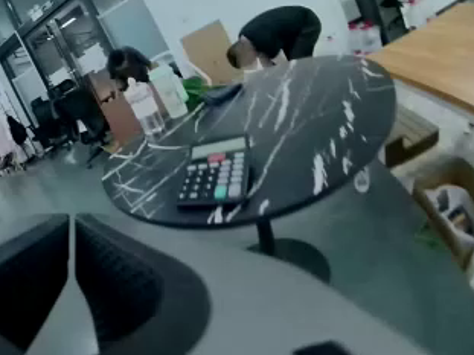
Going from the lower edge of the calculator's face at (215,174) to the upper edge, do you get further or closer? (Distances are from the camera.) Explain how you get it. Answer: Normal (right, down, forward): x=-0.29, y=-0.65, z=-0.70
Result: Further.
